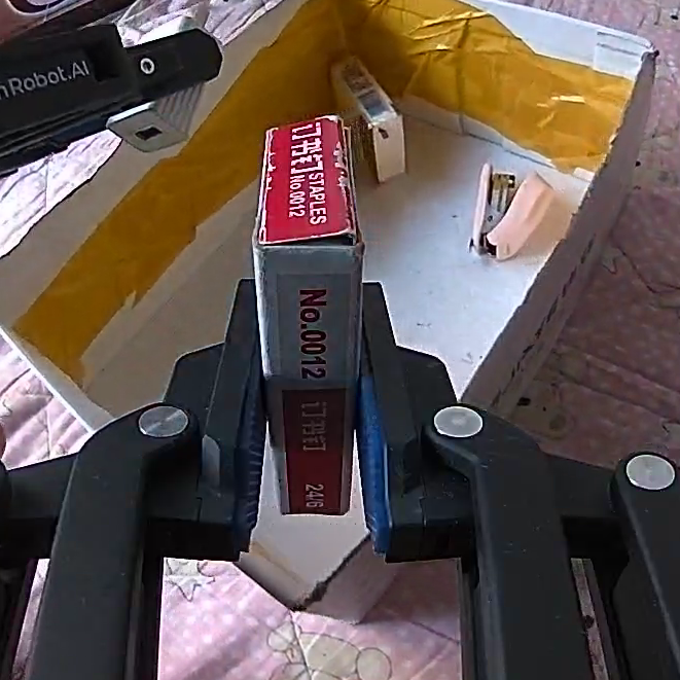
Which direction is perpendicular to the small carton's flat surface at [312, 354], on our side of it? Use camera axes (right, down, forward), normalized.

[0.05, 0.65, -0.76]

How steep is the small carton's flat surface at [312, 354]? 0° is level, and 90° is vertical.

69°

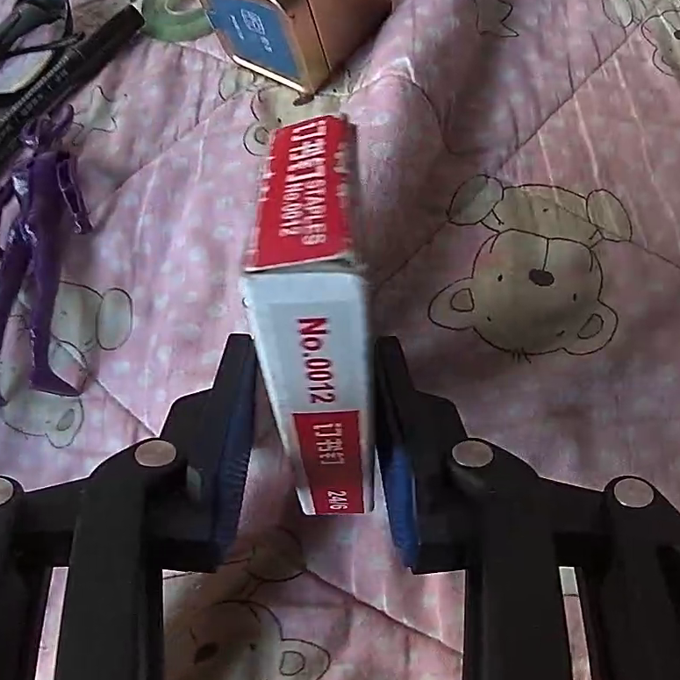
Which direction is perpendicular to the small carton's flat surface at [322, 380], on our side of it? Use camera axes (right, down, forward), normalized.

[0.00, 0.69, -0.72]

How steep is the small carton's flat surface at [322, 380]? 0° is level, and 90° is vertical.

60°

